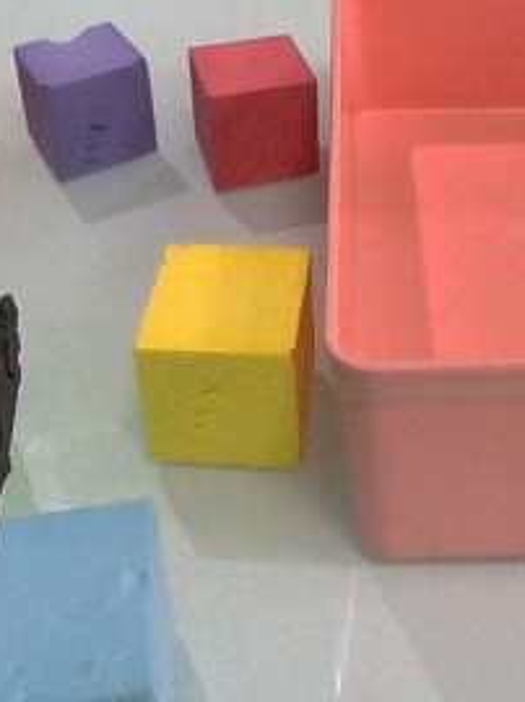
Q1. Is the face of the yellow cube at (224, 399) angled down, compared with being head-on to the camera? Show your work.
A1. Normal (right, down, forward): [-0.14, 0.69, -0.71]
Result: Yes.

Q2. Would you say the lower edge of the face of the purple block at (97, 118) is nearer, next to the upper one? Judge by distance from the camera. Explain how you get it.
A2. Normal (right, down, forward): [0.46, 0.62, -0.64]
Result: No.

